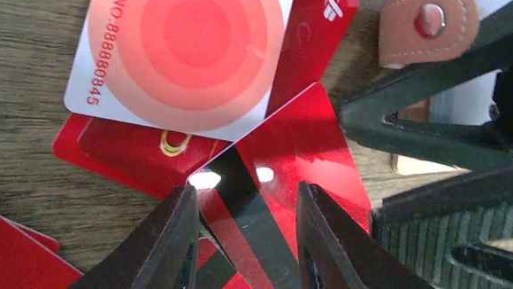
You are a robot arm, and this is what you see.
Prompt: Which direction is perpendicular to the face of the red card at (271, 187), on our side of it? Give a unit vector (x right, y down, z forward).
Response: (0.51, 0.21, -0.84)

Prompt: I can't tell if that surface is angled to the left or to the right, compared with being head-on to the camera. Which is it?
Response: To the right

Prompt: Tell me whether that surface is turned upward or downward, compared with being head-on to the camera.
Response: Downward

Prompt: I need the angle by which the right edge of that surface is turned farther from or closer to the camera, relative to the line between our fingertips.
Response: 29° farther from the camera

